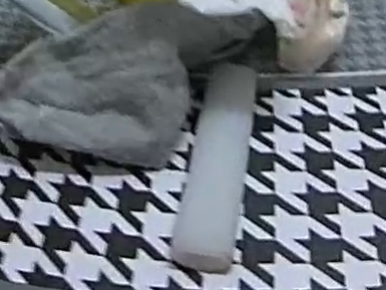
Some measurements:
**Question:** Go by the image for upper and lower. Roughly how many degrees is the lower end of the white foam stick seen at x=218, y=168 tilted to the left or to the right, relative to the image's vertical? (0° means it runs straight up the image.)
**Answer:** To the left by 10 degrees.

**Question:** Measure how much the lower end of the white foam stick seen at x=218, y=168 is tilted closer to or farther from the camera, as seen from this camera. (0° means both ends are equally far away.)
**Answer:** Closer to the camera by 41 degrees.

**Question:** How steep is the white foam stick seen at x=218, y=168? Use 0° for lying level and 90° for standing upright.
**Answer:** 1 degree.

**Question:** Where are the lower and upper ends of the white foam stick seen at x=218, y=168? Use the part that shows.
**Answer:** x=199, y=271 and x=235, y=64

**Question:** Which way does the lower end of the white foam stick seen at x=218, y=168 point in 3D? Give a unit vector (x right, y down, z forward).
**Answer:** (-0.16, 0.74, -0.66)

